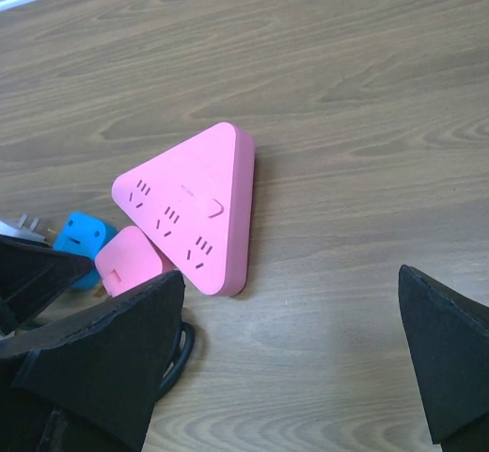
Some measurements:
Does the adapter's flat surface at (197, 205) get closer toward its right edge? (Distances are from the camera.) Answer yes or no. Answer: yes
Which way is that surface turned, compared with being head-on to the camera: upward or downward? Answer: upward
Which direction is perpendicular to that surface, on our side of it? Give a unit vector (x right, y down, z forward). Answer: x=-0.52, y=-0.14, z=-0.84
